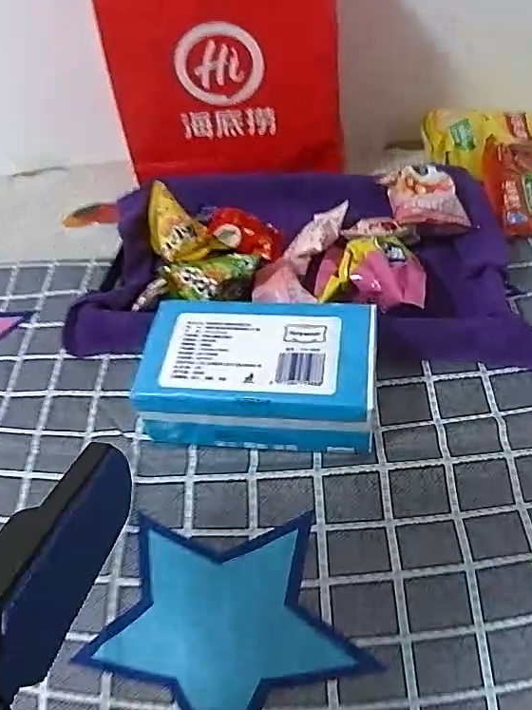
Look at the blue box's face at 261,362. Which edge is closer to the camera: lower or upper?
lower
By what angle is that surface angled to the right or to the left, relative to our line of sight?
left by 10°
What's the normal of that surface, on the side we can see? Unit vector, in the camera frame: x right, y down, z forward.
x=-0.13, y=-0.62, z=-0.78
